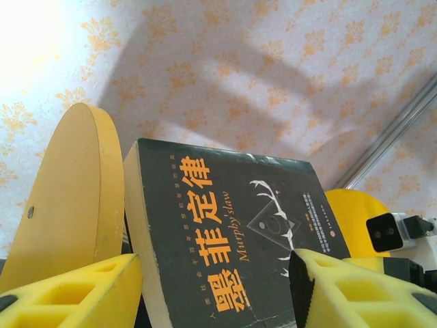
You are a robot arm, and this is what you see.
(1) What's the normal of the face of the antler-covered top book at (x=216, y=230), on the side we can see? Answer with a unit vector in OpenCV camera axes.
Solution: x=0.53, y=-0.52, z=-0.67
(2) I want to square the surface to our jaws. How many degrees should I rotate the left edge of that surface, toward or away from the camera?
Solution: turn it away from the camera by 33 degrees
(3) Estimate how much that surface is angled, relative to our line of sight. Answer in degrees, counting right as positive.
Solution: 34
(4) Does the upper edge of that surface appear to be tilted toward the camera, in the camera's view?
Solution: no
